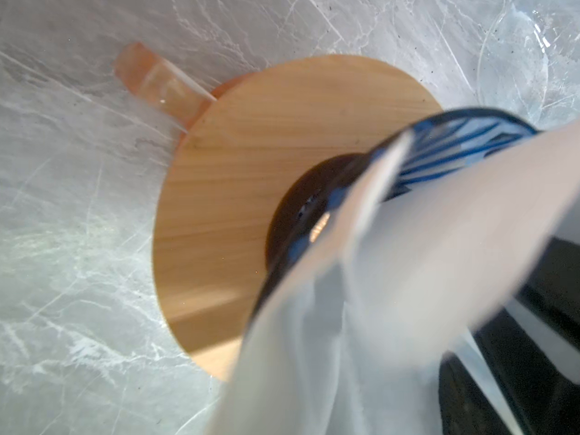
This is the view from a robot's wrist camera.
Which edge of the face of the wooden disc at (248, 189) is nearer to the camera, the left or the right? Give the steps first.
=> Normal (right, down, forward): [0.28, 0.32, -0.90]
Result: Left
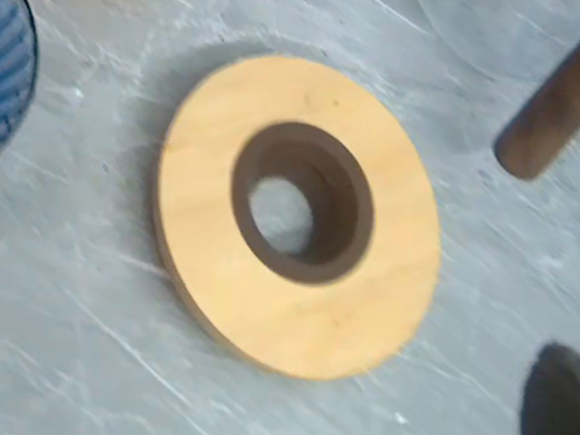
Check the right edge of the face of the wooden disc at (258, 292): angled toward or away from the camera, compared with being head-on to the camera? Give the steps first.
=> Normal (right, down, forward): [0.38, -0.25, -0.89]
Result: Away
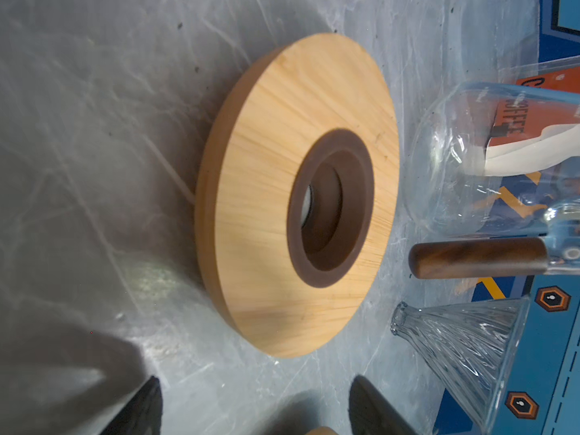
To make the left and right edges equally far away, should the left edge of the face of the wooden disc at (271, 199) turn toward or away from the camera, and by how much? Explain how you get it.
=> Normal (right, down, forward): [0.74, 0.16, -0.65]
Result: Turn it 45° away from the camera
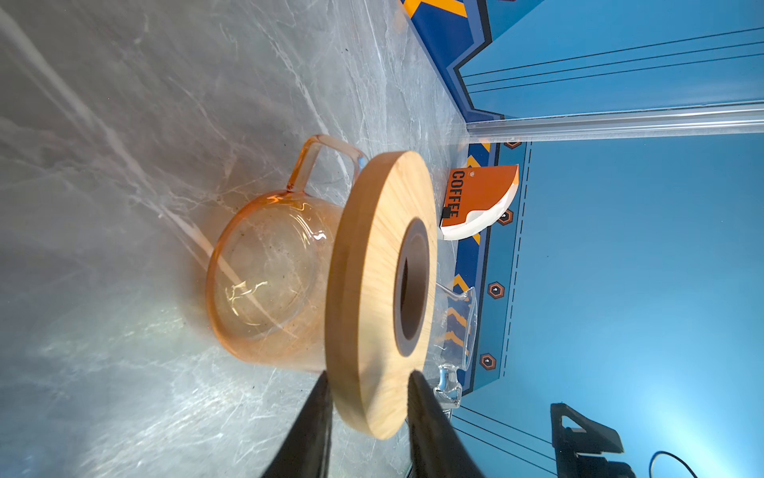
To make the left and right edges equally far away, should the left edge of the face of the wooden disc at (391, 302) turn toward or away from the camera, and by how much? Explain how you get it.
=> Normal (right, down, forward): [0.91, 0.05, -0.40]
Result: Turn it 69° away from the camera
